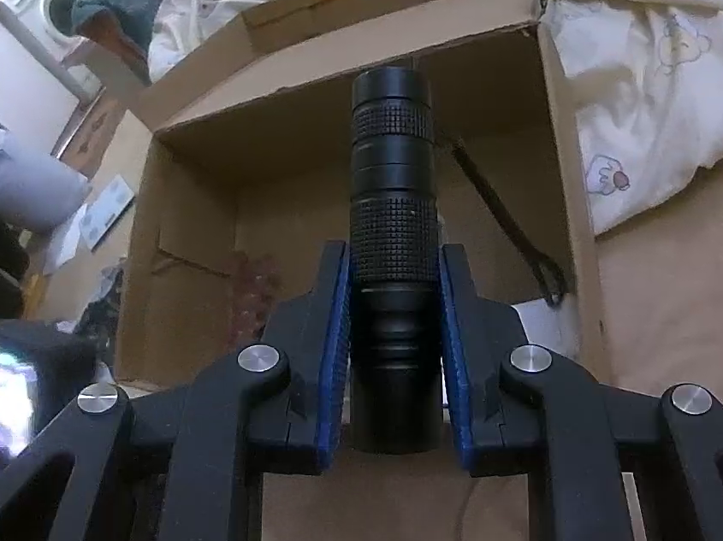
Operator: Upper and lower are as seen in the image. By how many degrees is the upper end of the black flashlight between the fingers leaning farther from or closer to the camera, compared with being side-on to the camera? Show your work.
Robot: Ends: upper (392, 64); lower (399, 454)
Axis, lower to upper (right, down, forward): (0.00, -0.99, 0.15)
Result: Farther by 11 degrees
